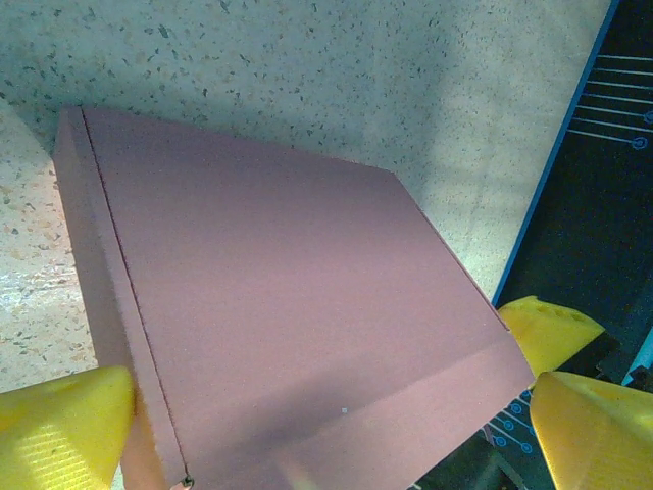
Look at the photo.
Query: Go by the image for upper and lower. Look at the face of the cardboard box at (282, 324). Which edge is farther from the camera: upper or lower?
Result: Upper
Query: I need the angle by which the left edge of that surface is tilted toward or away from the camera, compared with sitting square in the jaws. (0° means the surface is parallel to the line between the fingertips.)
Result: 33 degrees toward
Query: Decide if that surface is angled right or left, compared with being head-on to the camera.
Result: Right
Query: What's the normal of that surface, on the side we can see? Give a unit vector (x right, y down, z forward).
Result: [0.53, -0.64, -0.55]
